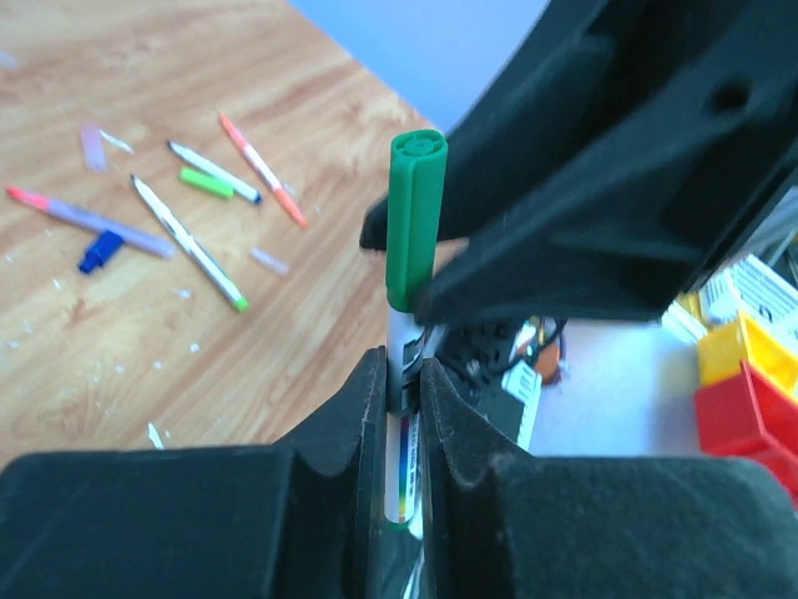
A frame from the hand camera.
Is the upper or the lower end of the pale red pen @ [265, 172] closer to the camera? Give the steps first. Ends: upper [219, 114]; lower [306, 226]
Axis, lower to upper (right, down, forward): [-0.61, -0.78, 0.11]
Result: the lower end
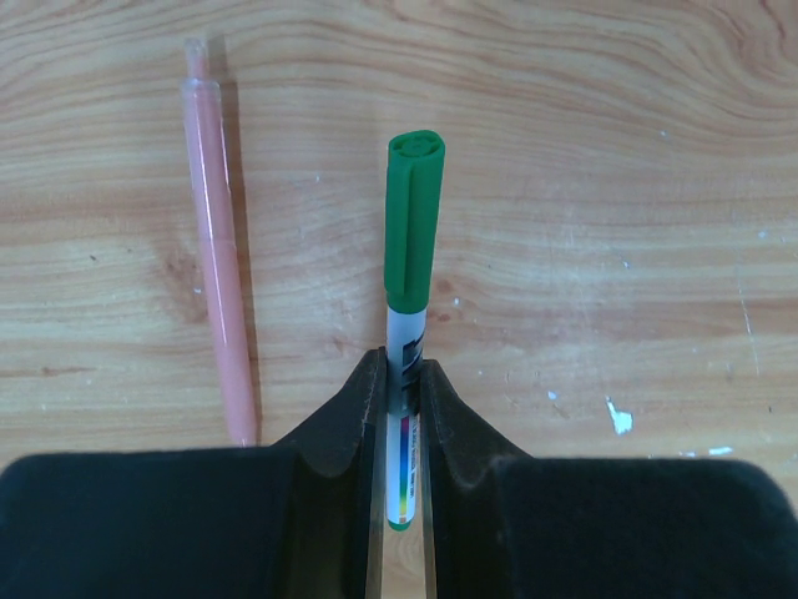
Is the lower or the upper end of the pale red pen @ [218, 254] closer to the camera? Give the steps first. Ends: upper [191, 41]; lower [245, 446]
Axis, lower to upper (right, down, forward): [-0.01, -0.95, -0.31]
Result: the upper end
